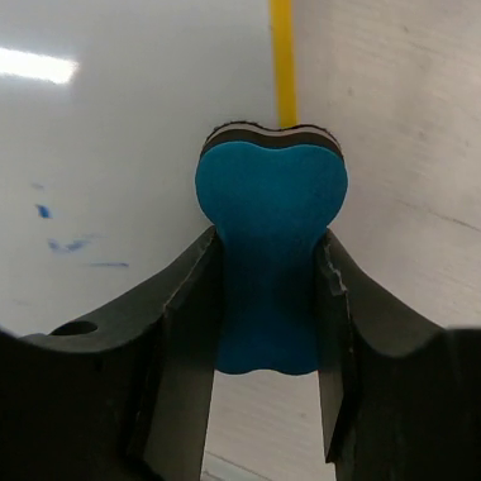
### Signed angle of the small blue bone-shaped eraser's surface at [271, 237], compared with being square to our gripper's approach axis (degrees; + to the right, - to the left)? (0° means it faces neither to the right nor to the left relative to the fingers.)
-2

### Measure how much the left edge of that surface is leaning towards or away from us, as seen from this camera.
4° away.

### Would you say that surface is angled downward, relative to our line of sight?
Yes.

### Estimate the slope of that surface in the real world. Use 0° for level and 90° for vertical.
9°.

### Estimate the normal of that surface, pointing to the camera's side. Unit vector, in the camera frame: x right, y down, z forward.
[-0.13, 0.36, -0.93]

